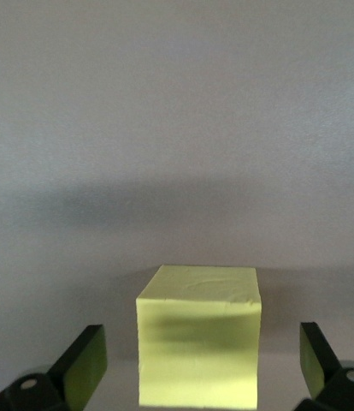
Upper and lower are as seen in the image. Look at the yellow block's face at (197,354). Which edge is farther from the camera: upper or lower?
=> Lower.
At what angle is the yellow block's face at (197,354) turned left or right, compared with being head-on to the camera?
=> Left by 8 deg.
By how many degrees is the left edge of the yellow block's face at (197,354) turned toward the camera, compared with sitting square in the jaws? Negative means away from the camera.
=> -3
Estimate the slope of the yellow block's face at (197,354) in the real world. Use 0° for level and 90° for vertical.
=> 2 deg.
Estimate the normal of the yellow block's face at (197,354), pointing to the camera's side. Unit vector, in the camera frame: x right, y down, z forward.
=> x=-0.19, y=0.09, z=-0.98
